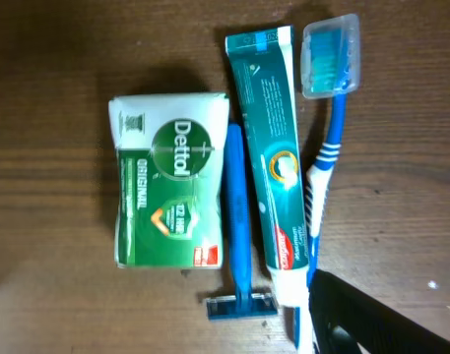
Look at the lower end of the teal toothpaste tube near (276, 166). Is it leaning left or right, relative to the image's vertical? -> right
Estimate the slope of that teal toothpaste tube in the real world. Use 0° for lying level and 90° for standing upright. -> 5°
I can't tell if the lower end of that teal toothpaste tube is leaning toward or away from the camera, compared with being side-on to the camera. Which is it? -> away
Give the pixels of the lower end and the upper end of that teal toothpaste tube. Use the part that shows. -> (295, 306) and (255, 28)
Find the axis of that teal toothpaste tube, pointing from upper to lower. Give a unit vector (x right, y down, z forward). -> x=0.15, y=0.98, z=0.13
